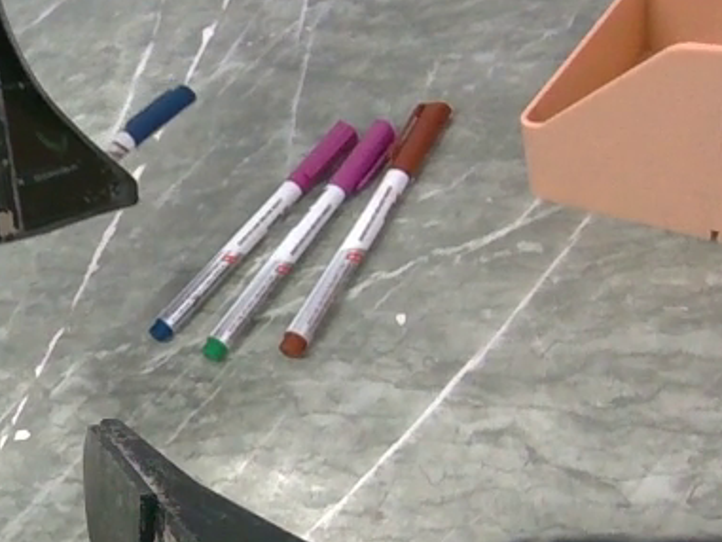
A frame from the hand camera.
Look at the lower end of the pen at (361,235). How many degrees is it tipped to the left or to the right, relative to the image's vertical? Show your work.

Ends: lower (287,355); upper (443,102)
Result: 32° to the left

